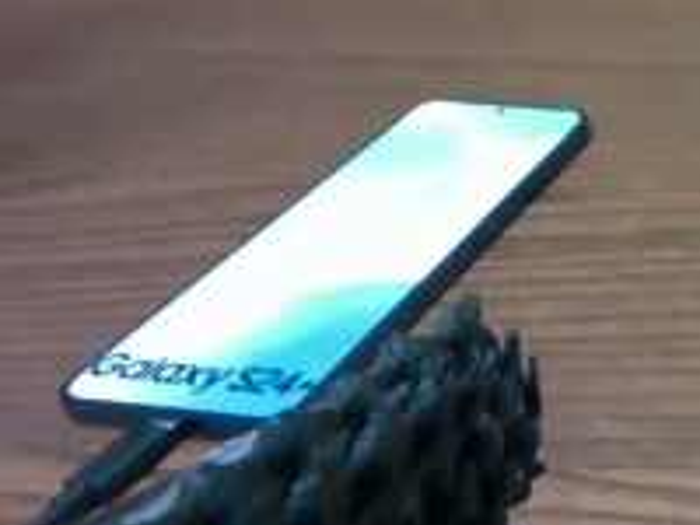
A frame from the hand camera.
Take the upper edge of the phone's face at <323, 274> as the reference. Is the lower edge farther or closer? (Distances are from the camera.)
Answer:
Closer.
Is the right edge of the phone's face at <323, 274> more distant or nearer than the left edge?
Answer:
Nearer.
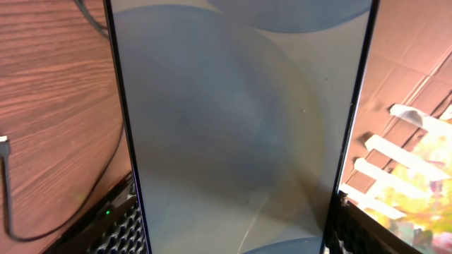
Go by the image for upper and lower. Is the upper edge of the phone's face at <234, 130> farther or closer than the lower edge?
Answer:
Closer.
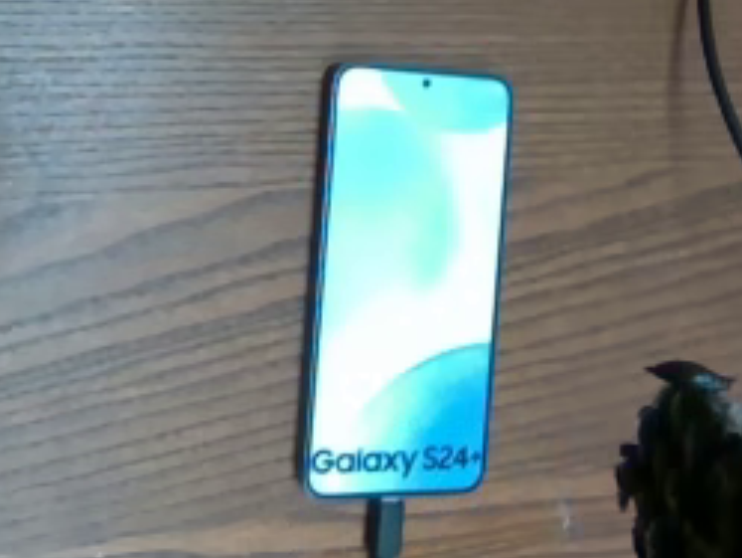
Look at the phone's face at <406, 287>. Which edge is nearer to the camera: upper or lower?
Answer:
Upper.
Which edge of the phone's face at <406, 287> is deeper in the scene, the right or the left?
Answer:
Right.
